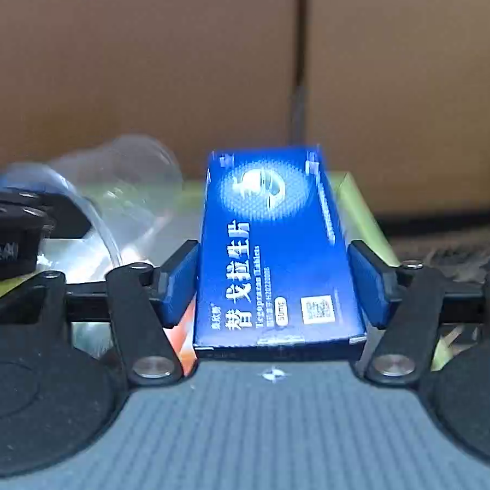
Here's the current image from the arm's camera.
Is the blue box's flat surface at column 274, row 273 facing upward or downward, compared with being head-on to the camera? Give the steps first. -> Normal (right, down, forward): [-0.10, -0.62, -0.78]
Result: Up
